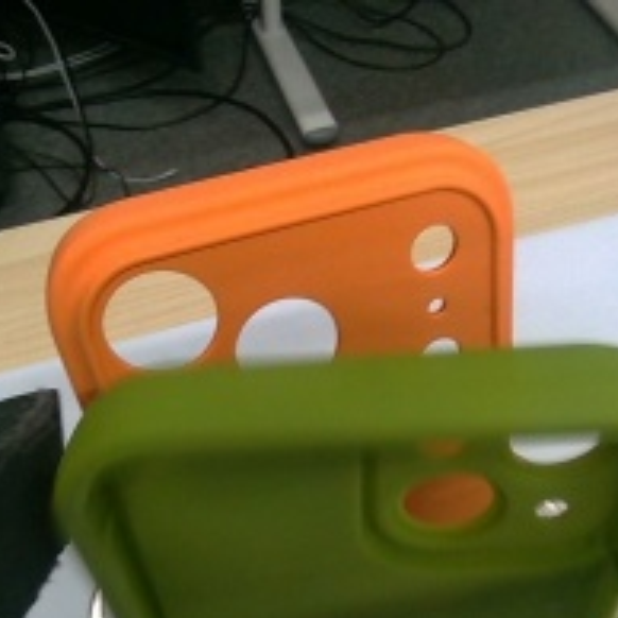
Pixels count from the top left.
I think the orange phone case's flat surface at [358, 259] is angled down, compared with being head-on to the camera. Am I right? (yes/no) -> yes
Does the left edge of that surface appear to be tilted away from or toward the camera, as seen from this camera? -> toward the camera
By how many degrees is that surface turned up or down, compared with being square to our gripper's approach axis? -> 18 degrees down
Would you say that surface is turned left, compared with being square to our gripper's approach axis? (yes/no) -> no
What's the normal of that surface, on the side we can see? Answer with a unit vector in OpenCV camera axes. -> x=0.24, y=0.48, z=-0.84
